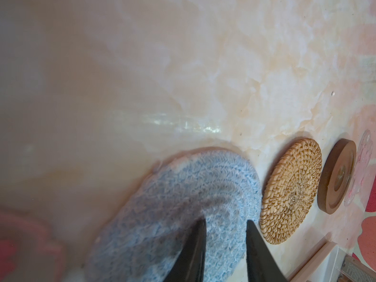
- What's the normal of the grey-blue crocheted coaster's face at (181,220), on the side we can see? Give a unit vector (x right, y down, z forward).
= (0.40, 0.18, -0.90)
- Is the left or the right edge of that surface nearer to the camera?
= left
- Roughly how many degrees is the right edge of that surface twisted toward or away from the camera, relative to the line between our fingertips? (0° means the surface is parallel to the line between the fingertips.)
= 36° away
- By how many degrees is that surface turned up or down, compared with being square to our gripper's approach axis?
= 15° up
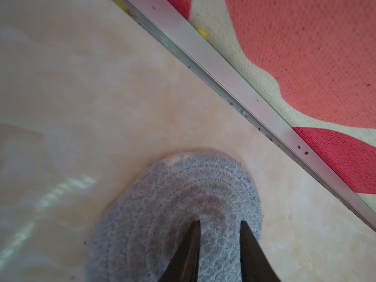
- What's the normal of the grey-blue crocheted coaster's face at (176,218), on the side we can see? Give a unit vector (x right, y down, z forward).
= (0.29, -0.05, -0.96)
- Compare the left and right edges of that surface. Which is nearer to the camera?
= left
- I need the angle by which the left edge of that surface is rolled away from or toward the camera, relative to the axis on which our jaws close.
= 28° toward
